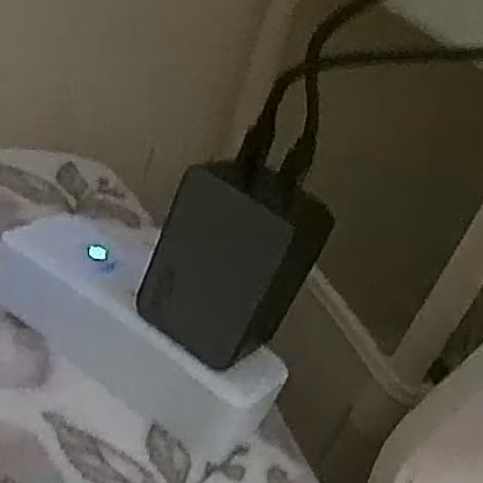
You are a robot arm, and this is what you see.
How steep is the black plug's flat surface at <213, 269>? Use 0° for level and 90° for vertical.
89 degrees
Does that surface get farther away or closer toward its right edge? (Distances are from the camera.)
closer
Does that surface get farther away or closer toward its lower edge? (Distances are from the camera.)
farther away
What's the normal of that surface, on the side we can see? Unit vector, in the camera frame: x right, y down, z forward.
[-0.41, 0.23, -0.88]
